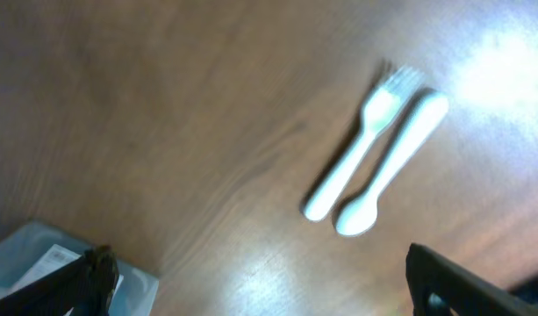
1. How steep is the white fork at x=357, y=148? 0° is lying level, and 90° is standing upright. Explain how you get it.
Ends: upper x=411, y=68; lower x=310, y=220
Axis, lower to upper (right, down, forward): [0.41, -0.81, -0.42]
Up: [-0.03, 0.47, -0.88]
Result: 1 degree
